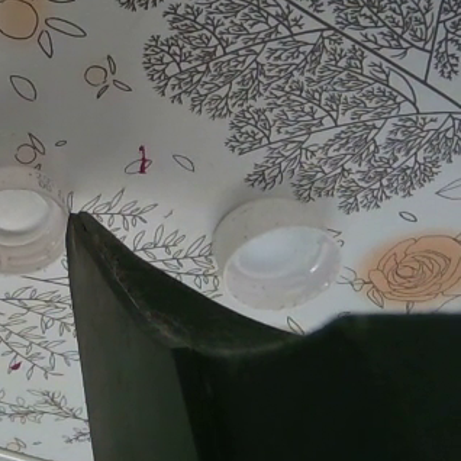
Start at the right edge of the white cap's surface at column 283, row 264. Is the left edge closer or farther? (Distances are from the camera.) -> closer
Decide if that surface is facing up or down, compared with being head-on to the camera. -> down
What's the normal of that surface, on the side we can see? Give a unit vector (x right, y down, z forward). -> [0.34, 0.65, -0.68]
